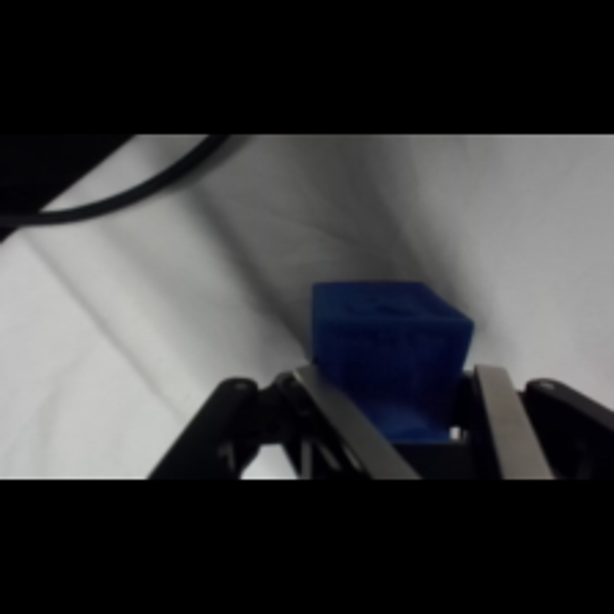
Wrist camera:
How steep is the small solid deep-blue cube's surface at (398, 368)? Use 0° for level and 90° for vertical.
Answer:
5°
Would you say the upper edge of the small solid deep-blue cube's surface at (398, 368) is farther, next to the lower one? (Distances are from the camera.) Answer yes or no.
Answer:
no
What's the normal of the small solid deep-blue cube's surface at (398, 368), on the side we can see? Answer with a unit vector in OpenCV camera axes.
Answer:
(0.00, 0.22, -0.97)
